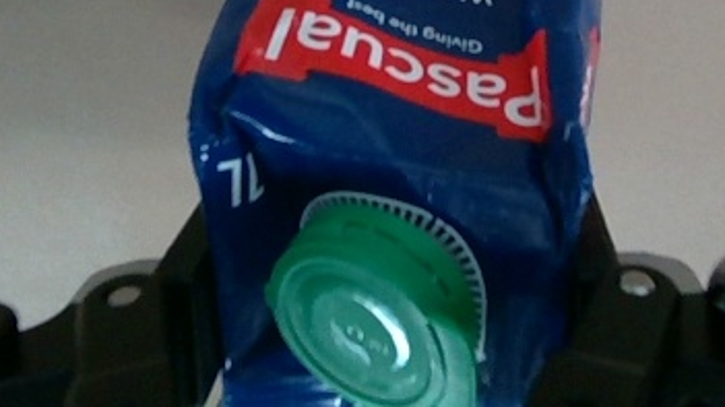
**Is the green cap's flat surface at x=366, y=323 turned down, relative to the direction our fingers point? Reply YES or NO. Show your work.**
Normal (right, down, forward): [-0.37, 0.63, -0.68]
Fingers: [0.09, -0.45, 0.89]
Result: YES

